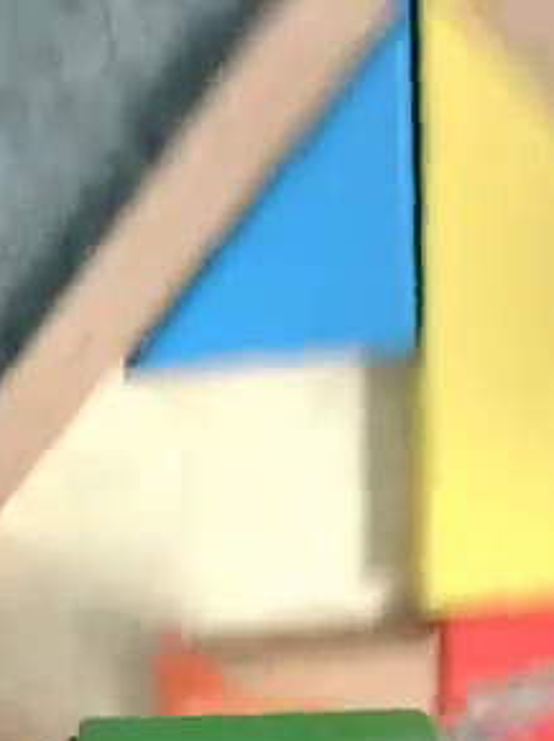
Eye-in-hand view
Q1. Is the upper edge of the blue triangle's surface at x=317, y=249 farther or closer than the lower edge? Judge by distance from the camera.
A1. closer

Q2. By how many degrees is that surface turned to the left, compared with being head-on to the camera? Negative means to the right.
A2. -5

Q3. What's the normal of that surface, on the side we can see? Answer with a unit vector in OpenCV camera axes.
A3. x=0.05, y=0.25, z=-0.97

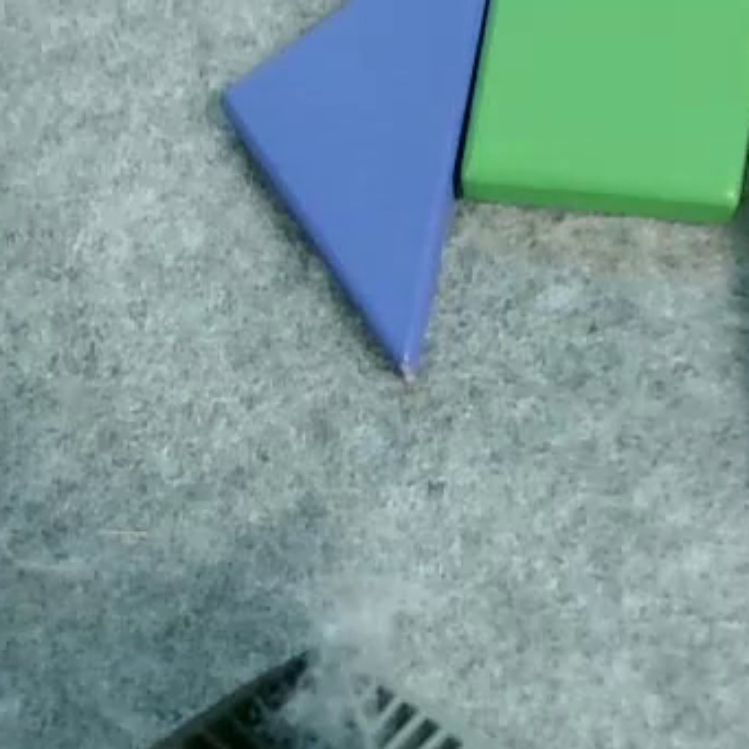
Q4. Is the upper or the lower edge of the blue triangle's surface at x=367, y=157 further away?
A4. upper

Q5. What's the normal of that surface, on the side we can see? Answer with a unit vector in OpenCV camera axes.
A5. x=-0.14, y=-0.25, z=-0.96

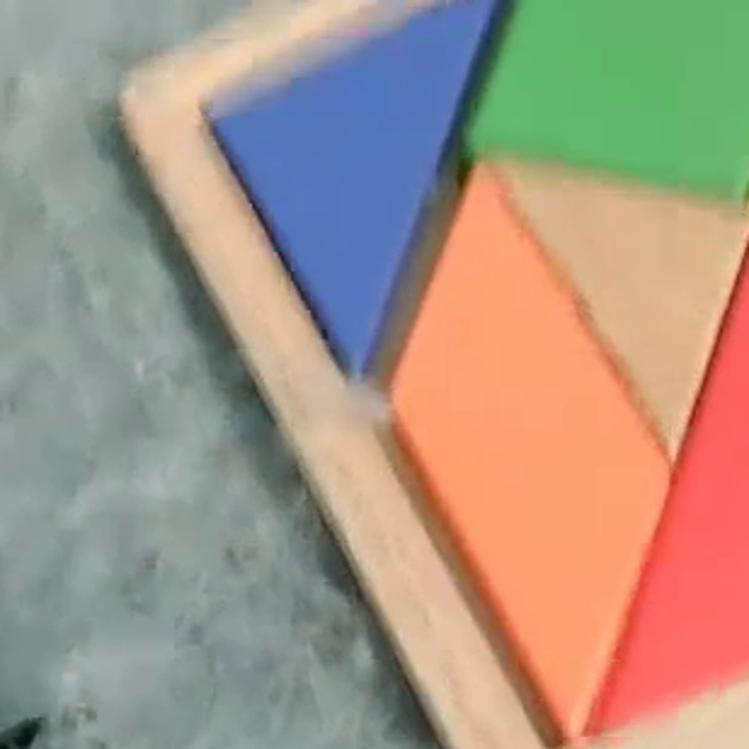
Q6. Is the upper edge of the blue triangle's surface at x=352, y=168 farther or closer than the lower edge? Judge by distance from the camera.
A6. farther

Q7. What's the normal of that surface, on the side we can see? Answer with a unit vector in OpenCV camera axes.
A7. x=-0.02, y=-0.43, z=-0.90

